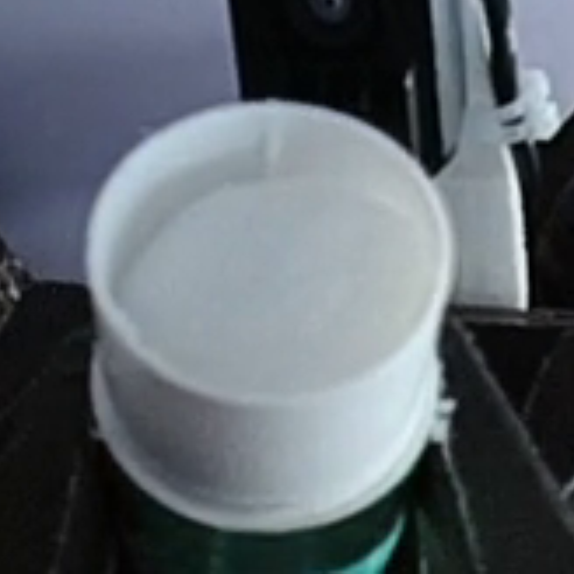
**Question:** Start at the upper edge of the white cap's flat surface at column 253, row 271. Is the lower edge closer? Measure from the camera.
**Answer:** Yes.

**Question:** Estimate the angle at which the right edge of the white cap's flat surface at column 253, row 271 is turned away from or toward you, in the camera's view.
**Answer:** 0°.

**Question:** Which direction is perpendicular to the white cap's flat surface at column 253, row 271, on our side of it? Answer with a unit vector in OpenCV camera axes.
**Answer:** (0.03, -0.32, -0.95)

